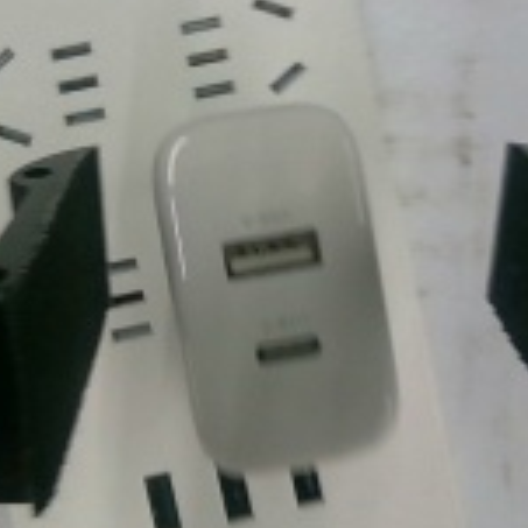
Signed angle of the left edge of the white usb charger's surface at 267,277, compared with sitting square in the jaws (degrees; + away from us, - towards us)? 0
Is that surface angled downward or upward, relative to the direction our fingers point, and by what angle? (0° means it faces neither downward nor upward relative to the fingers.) up by 19°
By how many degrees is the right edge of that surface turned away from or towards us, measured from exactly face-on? away by 2°
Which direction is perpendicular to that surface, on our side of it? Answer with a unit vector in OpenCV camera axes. [0.04, -0.02, -1.00]
